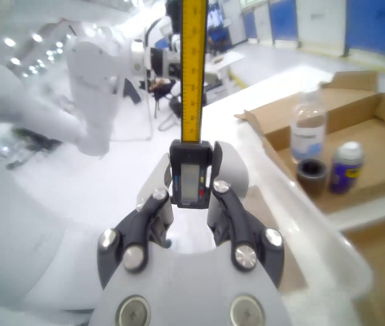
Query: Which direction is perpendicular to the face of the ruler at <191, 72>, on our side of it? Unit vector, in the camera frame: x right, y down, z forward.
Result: (-0.07, 0.50, -0.86)
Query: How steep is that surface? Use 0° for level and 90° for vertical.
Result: 78°.
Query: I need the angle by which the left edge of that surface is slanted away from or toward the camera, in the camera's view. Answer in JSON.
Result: {"direction": "away", "degrees": 4}
